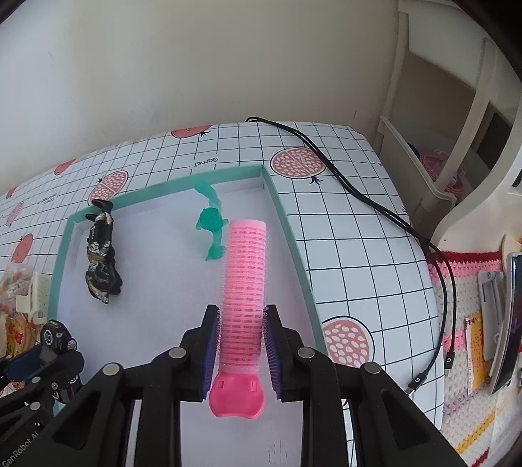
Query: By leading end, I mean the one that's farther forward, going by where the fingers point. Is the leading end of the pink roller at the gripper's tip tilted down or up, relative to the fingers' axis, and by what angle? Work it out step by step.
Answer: Ends: upper <247, 219>; lower <237, 418>
Axis, lower to upper (right, down, forward): [0.02, -0.95, 0.31]
Fingers: [-0.10, -0.17, 0.98]
Result: up by 63 deg
